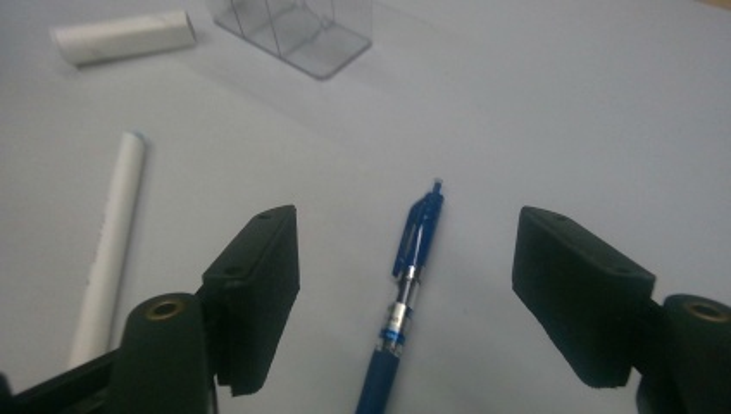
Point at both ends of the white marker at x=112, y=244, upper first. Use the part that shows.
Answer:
x=136, y=134 and x=85, y=366
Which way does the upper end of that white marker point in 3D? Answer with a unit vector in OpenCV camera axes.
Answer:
[-0.17, -0.83, 0.54]
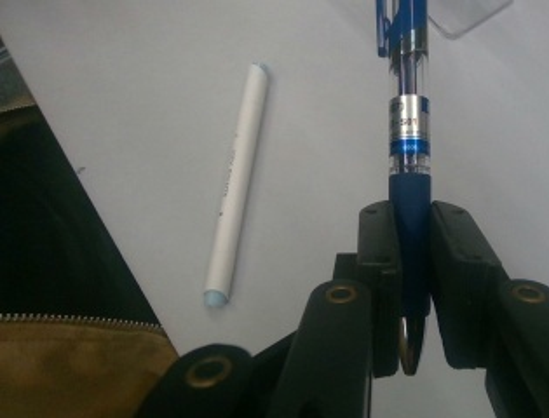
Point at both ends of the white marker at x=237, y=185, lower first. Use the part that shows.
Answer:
x=213, y=306 and x=261, y=65
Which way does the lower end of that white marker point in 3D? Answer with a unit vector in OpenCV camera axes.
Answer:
[-0.15, 0.96, -0.24]
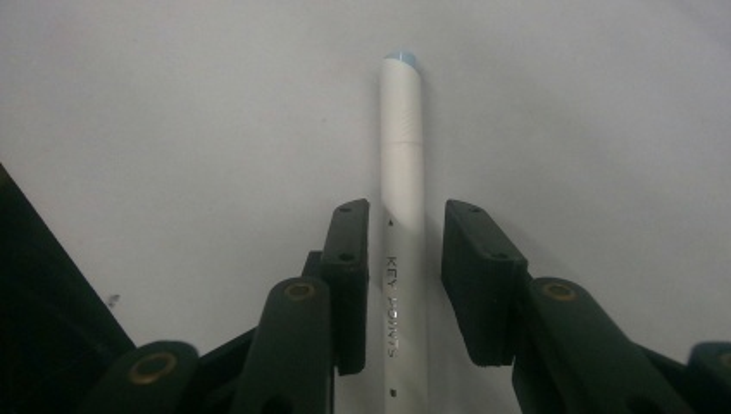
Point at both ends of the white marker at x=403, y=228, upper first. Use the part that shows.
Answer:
x=398, y=52 and x=408, y=413
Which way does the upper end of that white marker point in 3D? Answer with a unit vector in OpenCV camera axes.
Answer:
[-0.02, -1.00, 0.10]
